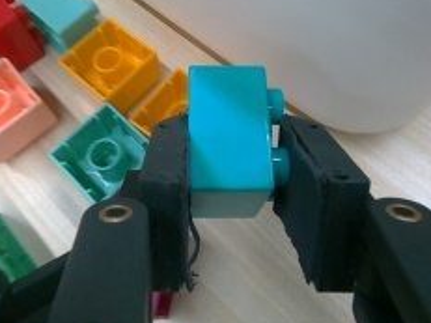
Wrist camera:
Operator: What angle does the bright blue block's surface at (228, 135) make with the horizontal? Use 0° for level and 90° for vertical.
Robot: 6°
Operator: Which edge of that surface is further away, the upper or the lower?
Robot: upper
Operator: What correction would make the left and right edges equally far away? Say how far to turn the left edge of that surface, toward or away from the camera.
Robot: turn it 5° away from the camera
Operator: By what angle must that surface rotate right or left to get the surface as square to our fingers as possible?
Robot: turn it 1° left
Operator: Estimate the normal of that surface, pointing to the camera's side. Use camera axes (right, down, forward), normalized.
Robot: [0.06, -0.29, -0.95]
